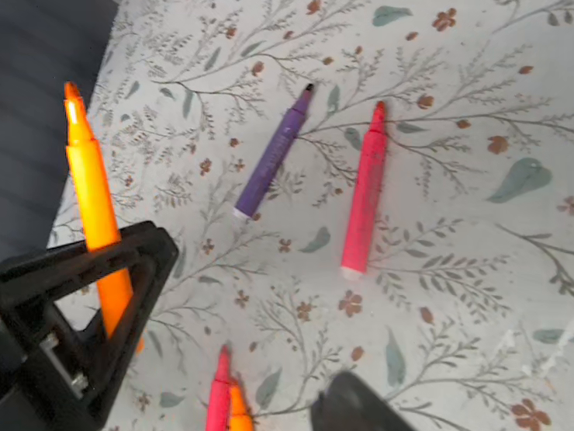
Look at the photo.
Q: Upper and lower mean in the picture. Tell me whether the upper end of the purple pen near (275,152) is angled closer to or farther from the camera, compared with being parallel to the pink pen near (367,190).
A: Closer to the camera.
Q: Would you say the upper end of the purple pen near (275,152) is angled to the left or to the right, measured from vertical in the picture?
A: To the right.
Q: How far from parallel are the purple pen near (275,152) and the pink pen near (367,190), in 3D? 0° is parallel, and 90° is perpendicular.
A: 22°.
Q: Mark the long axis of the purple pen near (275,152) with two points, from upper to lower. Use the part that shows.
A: (312,85) and (239,216)
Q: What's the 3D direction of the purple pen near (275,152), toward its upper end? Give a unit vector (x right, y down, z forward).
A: x=0.51, y=-0.86, z=-0.03
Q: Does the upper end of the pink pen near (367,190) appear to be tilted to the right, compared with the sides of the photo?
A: Yes.
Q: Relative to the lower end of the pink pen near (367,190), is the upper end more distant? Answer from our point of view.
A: Yes.
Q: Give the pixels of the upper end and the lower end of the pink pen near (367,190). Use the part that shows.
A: (382,101) and (351,280)
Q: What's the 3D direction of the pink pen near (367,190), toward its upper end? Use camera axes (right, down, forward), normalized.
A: x=0.24, y=-0.95, z=0.21
